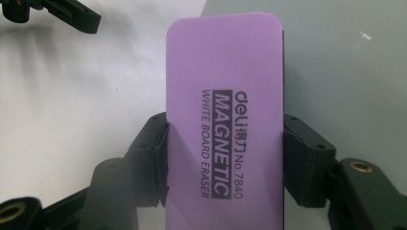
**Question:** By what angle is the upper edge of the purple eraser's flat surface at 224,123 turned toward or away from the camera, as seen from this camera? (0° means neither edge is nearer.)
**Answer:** 4° toward the camera

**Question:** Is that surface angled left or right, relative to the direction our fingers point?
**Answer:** Left

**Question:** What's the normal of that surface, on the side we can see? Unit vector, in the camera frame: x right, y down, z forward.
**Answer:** x=-0.19, y=0.02, z=-0.98

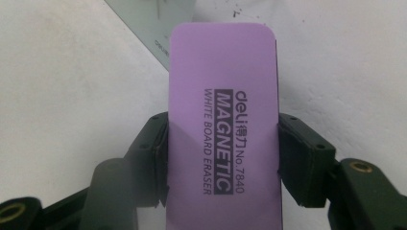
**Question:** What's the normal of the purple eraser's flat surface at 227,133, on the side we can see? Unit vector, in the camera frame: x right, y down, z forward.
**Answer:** x=-0.05, y=-0.06, z=-1.00

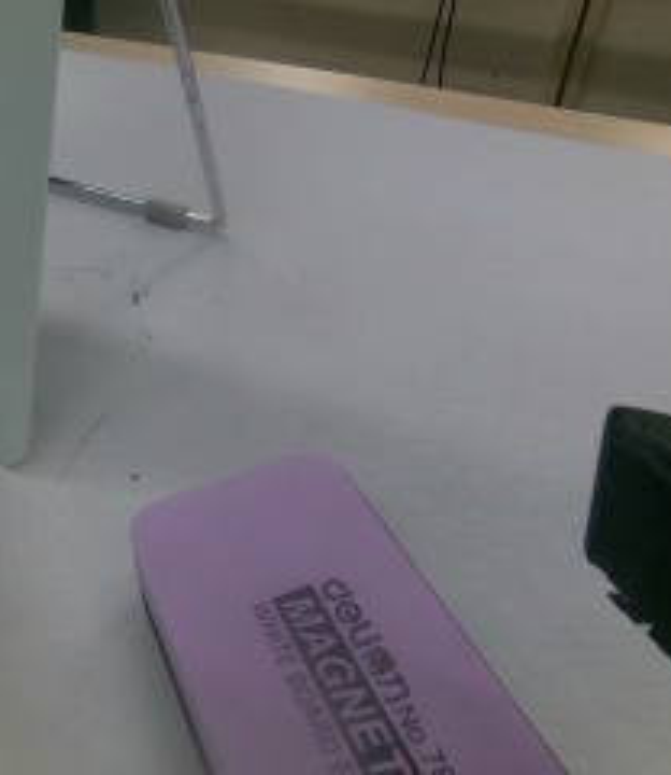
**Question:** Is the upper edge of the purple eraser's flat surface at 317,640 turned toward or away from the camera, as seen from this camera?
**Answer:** Away from the camera

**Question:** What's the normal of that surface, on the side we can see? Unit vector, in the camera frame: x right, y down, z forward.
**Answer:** x=0.06, y=-0.74, z=-0.67

